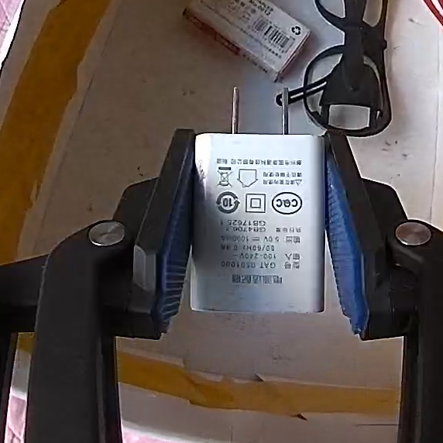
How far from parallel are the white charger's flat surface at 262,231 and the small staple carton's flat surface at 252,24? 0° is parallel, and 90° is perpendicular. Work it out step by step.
Normal (right, down, forward): x=-0.09, y=0.23, z=-0.97
Other normal: x=0.09, y=-0.10, z=-0.99
Result: 22 degrees
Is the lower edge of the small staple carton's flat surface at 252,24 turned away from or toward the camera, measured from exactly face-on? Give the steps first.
Normal (right, down, forward): x=0.09, y=-0.10, z=-0.99
Result: Toward the camera
